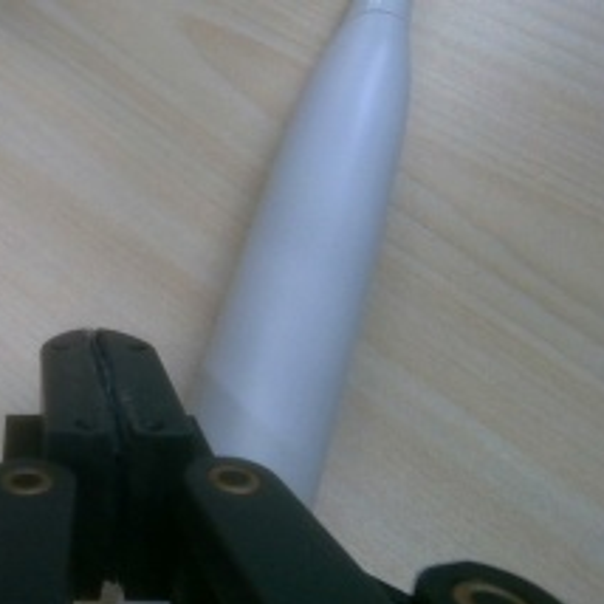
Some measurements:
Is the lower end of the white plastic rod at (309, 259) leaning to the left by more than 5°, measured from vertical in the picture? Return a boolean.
True

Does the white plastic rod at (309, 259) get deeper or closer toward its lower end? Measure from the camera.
Closer.

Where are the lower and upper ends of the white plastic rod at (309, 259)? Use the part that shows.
(242, 479) and (387, 0)

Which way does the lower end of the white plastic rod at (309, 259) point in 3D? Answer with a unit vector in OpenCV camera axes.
(-0.22, 0.83, -0.52)

